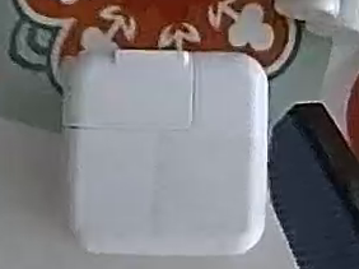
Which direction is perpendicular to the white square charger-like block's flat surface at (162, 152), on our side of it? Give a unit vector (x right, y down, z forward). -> x=0.03, y=-0.02, z=-1.00
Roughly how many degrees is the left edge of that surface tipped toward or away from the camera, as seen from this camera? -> 1 degree toward
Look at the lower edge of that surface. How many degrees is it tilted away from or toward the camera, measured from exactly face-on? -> 0 degrees
